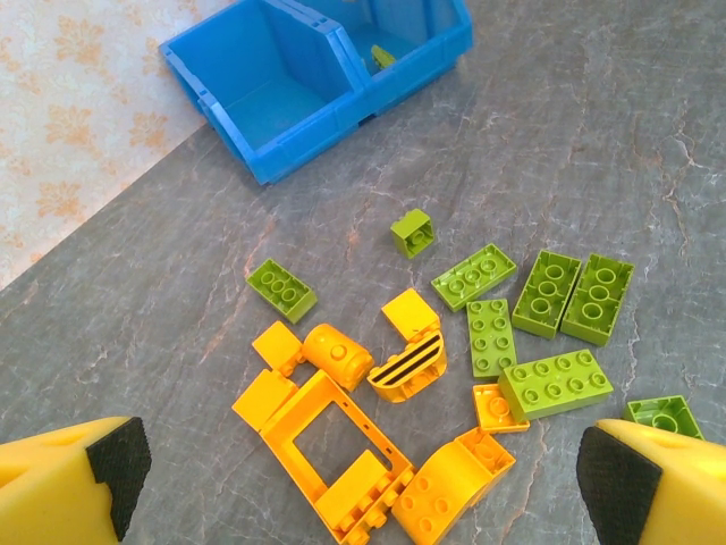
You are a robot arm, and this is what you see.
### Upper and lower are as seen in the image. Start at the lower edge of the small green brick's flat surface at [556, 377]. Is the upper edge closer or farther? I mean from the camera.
farther

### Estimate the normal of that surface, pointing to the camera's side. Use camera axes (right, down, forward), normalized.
(-0.02, -0.63, -0.78)

